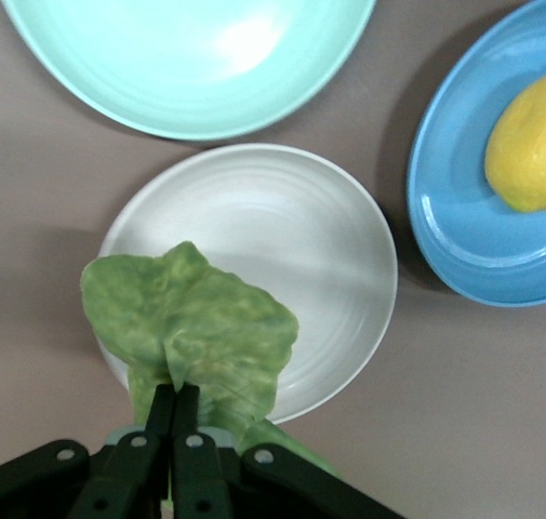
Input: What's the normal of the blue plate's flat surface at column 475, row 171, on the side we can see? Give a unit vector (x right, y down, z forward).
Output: (0.31, 0.31, -0.90)
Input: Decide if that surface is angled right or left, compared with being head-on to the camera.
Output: Right
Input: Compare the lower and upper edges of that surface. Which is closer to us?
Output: The upper edge
